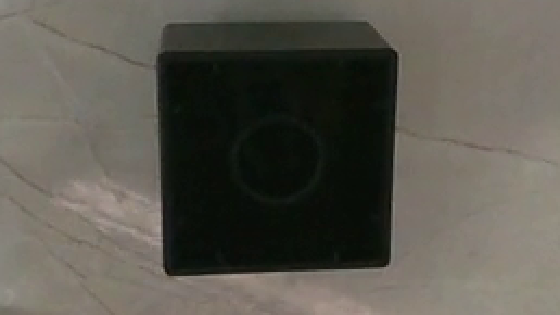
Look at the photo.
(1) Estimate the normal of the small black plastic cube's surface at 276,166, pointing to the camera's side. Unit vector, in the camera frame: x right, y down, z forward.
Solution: [0.10, 0.40, -0.91]
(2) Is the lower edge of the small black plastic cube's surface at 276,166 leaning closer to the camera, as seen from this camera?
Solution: No.
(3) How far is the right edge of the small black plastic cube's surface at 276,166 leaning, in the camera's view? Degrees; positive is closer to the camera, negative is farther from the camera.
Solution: -6
